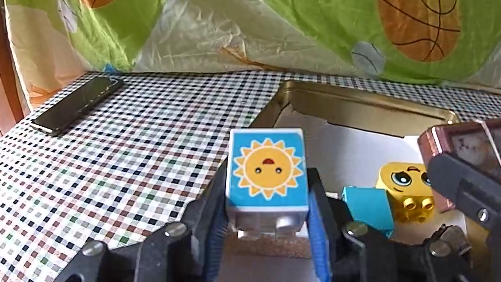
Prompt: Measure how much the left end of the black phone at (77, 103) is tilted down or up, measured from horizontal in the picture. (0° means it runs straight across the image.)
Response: 35 degrees down.

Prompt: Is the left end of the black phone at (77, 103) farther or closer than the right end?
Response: Closer.

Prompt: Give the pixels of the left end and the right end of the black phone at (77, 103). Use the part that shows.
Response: (36, 134) and (119, 75)

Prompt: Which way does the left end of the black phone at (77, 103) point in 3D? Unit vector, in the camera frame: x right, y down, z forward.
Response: [-0.37, 0.59, -0.72]

